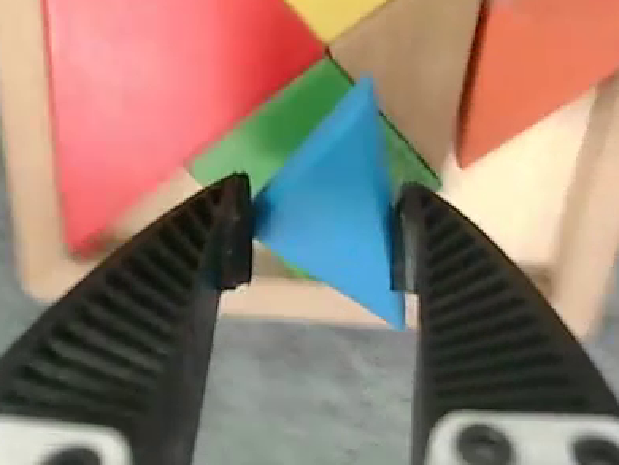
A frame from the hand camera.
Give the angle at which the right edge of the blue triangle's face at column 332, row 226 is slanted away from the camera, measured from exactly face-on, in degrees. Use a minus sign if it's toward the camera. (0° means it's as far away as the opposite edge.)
-4
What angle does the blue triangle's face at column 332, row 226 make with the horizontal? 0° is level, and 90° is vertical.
10°
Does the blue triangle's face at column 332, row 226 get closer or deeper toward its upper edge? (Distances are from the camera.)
closer
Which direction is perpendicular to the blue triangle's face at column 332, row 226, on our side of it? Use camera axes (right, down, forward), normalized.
(-0.09, 0.46, -0.89)
